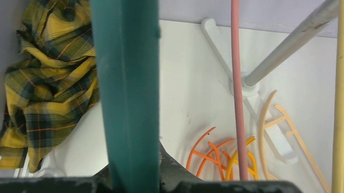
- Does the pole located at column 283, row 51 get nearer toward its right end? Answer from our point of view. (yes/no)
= yes
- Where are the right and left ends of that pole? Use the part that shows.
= column 339, row 1 and column 243, row 87
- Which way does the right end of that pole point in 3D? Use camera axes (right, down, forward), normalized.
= x=0.00, y=-0.27, z=-0.96
